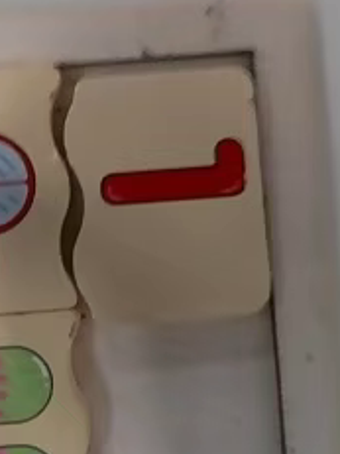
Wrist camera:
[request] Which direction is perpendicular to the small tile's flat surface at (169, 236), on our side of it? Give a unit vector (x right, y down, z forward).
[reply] x=0.06, y=0.06, z=-1.00
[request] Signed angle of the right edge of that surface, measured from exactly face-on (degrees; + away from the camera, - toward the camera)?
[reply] 3
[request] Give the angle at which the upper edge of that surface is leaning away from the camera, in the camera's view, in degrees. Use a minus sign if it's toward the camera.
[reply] -4
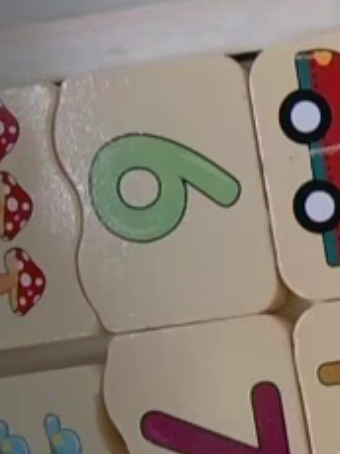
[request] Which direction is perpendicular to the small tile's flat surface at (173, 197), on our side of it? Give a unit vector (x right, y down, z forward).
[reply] x=-0.48, y=-0.09, z=-0.87
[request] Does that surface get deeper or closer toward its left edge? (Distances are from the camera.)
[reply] deeper
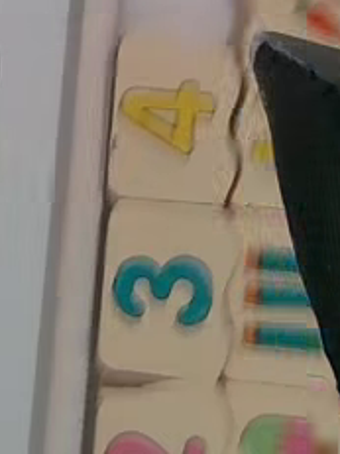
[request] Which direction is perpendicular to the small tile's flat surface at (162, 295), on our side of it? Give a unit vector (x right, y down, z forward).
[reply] x=0.08, y=0.12, z=-0.99
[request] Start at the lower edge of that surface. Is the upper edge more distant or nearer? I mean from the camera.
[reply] nearer
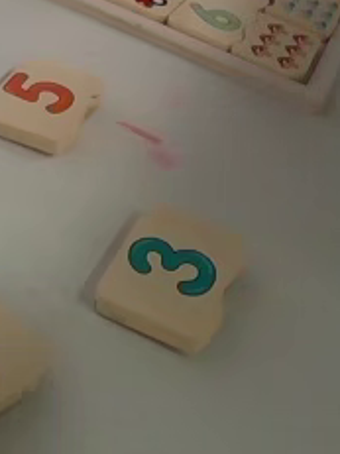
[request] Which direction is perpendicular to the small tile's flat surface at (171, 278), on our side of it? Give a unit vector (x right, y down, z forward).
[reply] x=0.24, y=-0.73, z=-0.64
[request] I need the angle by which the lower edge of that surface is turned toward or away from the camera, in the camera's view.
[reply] toward by 45 degrees
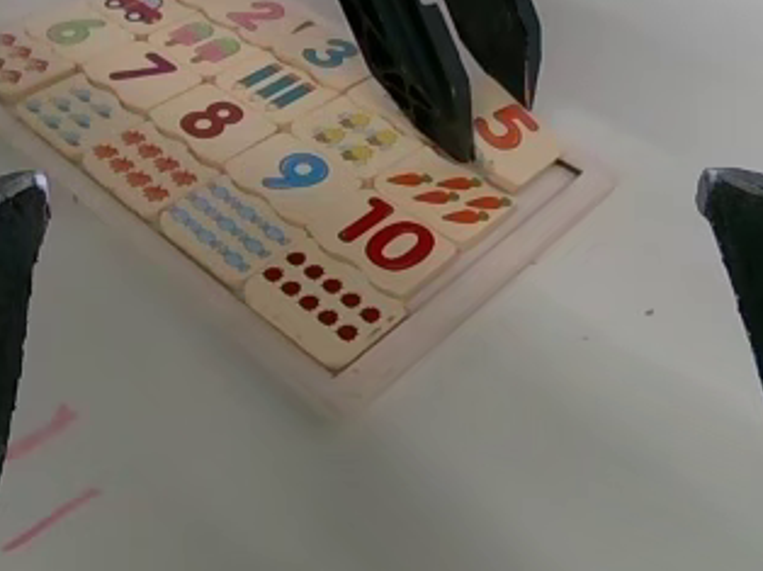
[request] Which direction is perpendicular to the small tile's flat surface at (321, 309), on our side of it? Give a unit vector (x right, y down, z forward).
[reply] x=0.08, y=-0.64, z=-0.76
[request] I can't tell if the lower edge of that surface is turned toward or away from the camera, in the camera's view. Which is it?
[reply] toward
